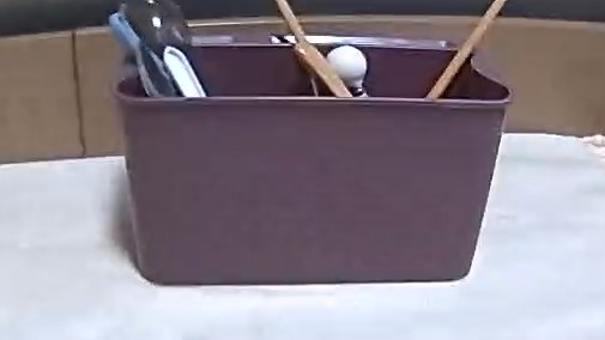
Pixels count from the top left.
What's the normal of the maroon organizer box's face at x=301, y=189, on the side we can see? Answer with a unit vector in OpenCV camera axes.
(0.08, 0.49, -0.87)
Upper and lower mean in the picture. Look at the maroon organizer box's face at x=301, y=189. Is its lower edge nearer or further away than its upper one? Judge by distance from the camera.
further away
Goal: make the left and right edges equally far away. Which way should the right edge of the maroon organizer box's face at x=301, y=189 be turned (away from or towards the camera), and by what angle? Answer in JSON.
{"turn": "towards", "degrees": 5}
